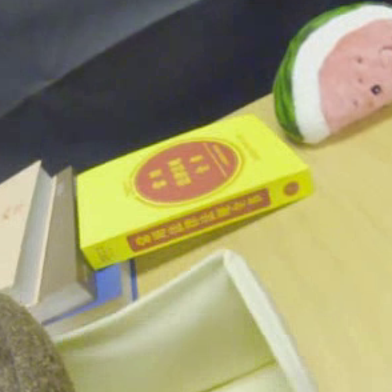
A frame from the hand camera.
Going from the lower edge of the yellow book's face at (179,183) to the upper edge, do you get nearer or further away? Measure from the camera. Further away.
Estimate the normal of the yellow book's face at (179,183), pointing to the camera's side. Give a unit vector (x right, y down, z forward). (-0.25, -0.75, -0.61)
